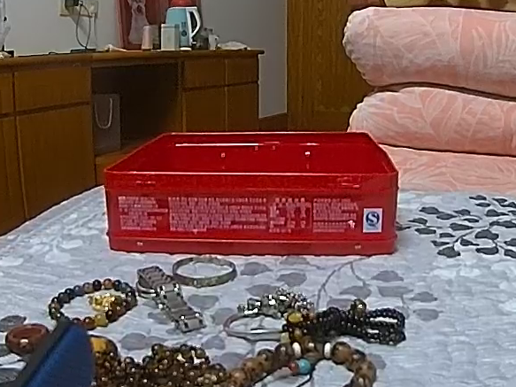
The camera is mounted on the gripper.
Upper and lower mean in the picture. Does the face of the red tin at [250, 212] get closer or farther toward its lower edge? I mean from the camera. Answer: Farther
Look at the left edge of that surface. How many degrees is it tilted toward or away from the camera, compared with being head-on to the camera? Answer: 5 degrees away from the camera
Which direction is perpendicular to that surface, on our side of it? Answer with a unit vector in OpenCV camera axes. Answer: (-0.08, 0.23, -0.97)
